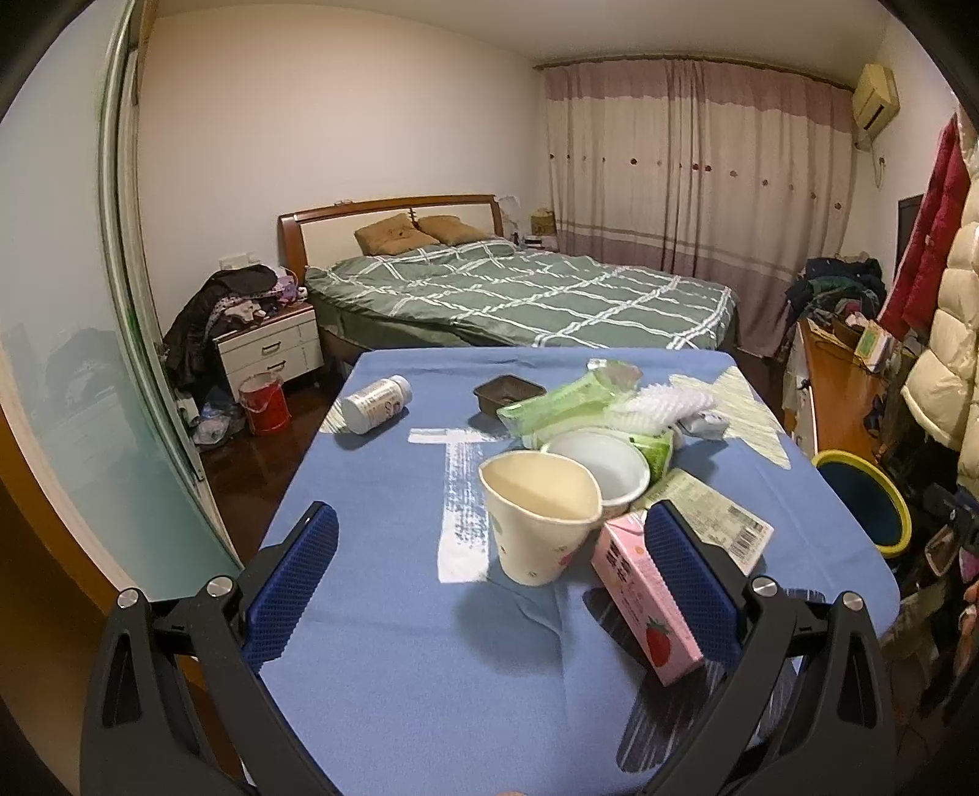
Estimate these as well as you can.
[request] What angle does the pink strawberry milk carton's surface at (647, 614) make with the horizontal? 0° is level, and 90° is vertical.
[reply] 88°.
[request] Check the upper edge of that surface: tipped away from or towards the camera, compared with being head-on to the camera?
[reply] Towards the camera.
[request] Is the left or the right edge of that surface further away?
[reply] The left edge.
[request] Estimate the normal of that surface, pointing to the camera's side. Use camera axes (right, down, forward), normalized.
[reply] x=-0.96, y=0.11, z=-0.25
